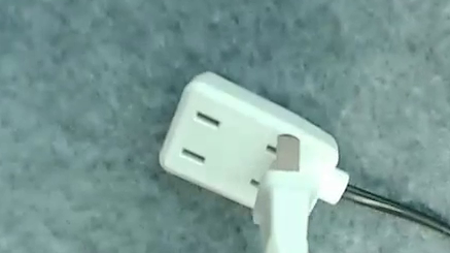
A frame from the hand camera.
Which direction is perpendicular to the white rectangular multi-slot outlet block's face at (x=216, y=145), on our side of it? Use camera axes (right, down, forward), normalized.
(-0.20, 0.26, -0.95)
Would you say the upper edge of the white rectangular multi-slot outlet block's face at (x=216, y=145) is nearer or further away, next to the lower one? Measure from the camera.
Nearer.
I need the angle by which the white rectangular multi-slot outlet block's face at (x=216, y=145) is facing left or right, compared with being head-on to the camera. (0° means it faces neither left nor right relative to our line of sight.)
Left by 13 deg.
